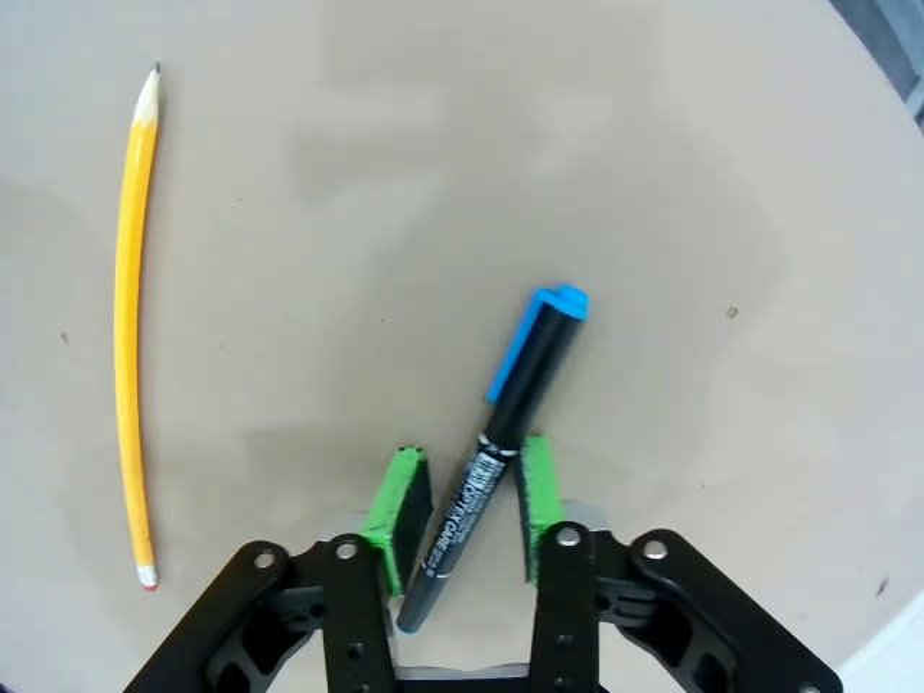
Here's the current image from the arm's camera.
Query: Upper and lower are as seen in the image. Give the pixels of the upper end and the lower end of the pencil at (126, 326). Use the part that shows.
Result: (158, 64) and (149, 589)
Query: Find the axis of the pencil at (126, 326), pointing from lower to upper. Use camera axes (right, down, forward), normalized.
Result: (0.28, -0.89, -0.37)
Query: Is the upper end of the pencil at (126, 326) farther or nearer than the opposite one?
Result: nearer
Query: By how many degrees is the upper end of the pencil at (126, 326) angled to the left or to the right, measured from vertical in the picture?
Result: right by 1 degree
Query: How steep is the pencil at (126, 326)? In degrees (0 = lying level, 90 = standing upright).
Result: 0 degrees
